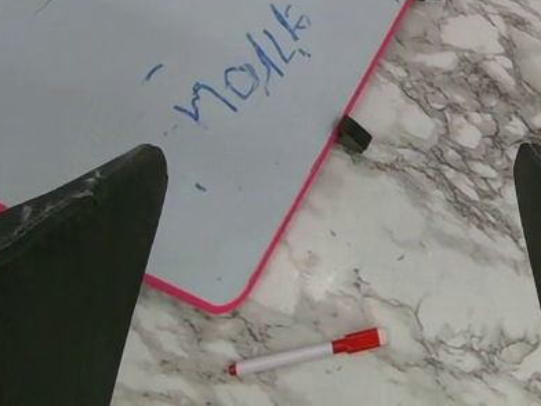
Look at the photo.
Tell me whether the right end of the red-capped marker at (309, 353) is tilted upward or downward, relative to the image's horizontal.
up
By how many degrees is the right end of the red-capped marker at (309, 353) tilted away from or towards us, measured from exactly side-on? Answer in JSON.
{"direction": "towards", "degrees": 1}
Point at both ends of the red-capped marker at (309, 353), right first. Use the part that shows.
(386, 335) and (229, 371)
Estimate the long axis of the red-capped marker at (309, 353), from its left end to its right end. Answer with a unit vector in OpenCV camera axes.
(0.98, -0.17, -0.05)
